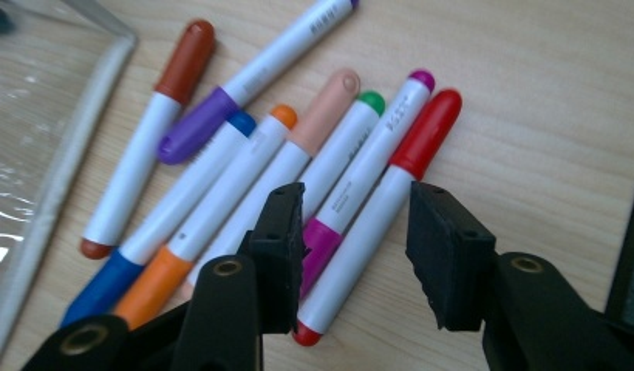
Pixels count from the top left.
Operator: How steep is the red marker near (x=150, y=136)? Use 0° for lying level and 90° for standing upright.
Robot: 0 degrees.
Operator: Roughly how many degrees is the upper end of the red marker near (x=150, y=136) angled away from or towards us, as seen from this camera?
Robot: 2 degrees away.
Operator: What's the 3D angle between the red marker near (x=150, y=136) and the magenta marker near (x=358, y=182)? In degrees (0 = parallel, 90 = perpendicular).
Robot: 8 degrees.
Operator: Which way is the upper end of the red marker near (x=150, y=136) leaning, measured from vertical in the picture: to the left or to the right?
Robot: Right.
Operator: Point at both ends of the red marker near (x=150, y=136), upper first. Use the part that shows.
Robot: (x=208, y=22) and (x=88, y=257)
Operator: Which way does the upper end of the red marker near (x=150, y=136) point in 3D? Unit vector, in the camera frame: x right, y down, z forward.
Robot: x=0.40, y=-0.91, z=0.10
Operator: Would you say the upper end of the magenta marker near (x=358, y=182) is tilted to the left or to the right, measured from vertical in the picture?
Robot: Right.
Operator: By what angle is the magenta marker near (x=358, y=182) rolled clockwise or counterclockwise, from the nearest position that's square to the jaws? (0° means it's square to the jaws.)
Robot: 34 degrees CW.
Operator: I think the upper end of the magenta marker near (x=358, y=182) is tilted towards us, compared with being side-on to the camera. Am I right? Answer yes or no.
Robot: No.
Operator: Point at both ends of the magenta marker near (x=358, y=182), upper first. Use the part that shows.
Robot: (x=426, y=71) and (x=292, y=289)
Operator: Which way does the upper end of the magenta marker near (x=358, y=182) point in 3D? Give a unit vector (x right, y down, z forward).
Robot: x=0.53, y=-0.85, z=0.07
